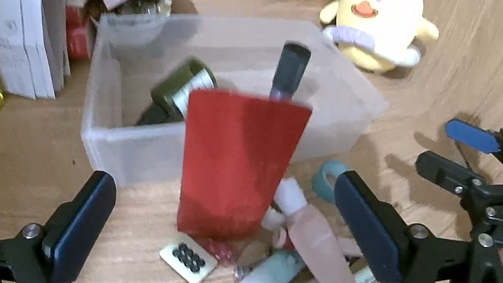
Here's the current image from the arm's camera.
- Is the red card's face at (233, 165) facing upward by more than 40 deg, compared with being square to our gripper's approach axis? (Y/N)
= N
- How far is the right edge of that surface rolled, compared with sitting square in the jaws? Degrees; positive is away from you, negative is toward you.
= -3
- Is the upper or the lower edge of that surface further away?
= the lower edge
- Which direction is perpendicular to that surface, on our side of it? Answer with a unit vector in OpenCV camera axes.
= [0.03, 0.67, -0.74]
